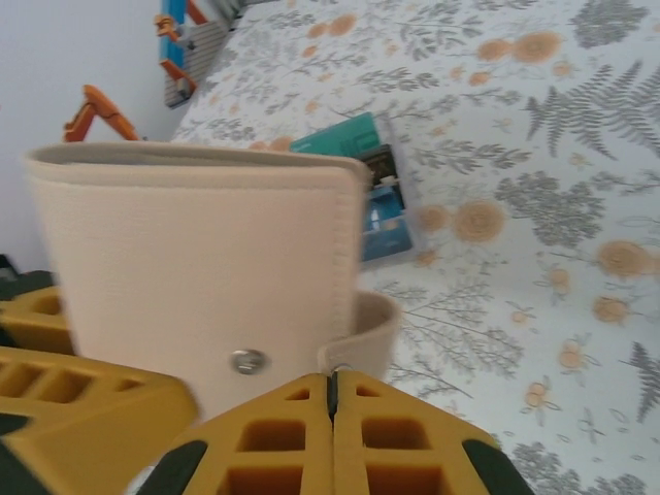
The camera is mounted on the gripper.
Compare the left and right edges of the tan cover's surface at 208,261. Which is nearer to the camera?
Right.

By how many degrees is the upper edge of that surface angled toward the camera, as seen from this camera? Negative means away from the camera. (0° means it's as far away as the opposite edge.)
33

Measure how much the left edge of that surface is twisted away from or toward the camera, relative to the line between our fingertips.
Away by 5 degrees.

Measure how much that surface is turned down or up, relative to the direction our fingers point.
Down by 3 degrees.

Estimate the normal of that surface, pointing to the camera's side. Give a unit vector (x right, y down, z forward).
(-0.09, 0.49, -0.87)

